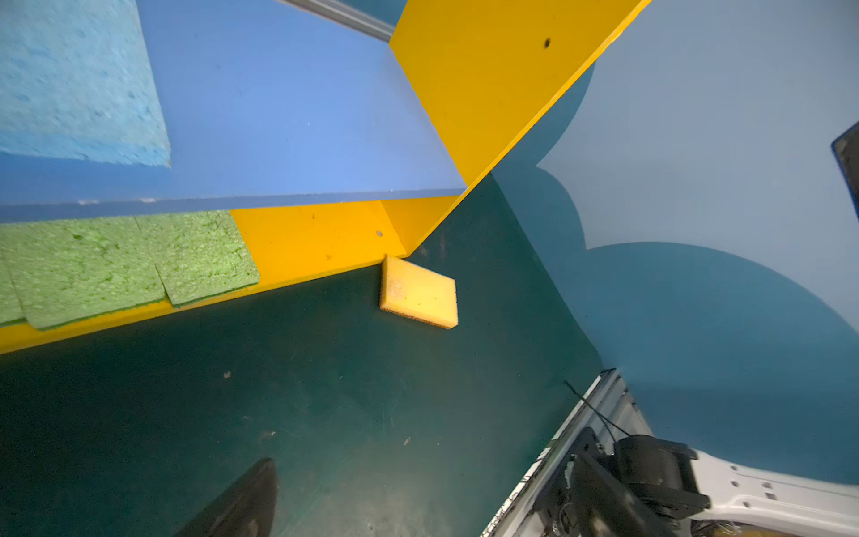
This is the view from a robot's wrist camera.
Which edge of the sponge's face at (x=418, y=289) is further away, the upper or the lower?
Upper.
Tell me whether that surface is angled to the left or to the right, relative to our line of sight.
Right.
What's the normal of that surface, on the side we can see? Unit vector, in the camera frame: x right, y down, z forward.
(0.57, -0.47, -0.67)
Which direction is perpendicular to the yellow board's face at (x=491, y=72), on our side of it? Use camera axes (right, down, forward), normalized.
(-0.66, 0.21, -0.72)
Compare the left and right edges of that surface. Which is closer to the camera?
Right.
